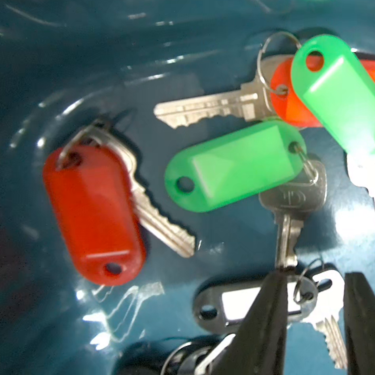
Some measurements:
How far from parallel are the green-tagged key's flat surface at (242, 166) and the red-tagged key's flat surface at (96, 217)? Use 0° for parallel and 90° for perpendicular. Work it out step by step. Normal (right, down, forward): (-0.28, 0.41, -0.87)
Other normal: (-0.21, 0.43, -0.88)
Result: 5°
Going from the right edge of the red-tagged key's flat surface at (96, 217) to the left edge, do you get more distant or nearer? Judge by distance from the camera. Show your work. Normal (right, down, forward): (-0.21, 0.43, -0.88)
Result: more distant
